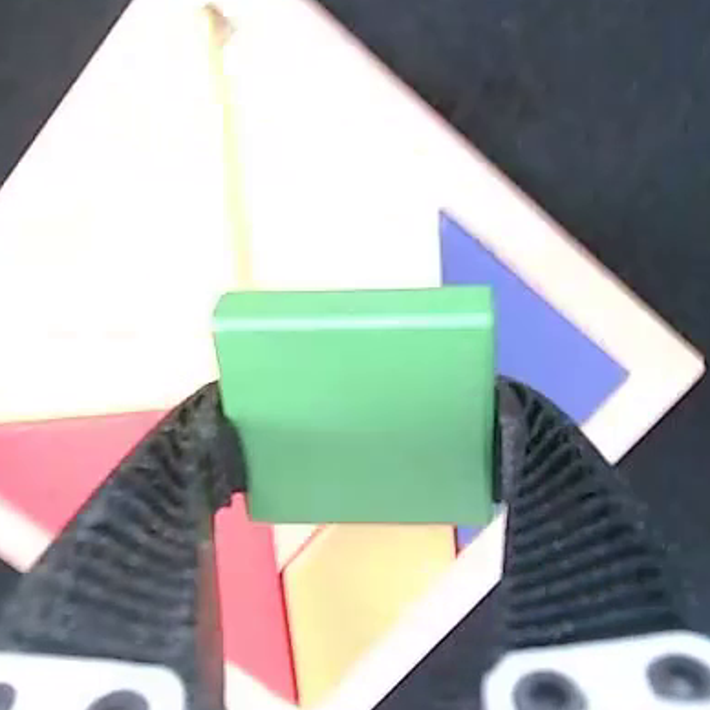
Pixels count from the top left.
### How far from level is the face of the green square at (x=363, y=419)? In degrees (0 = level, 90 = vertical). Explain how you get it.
Normal (right, down, forward): x=-0.13, y=0.49, z=-0.86
Up: x=-0.05, y=0.28, z=-0.96
Result: 14 degrees

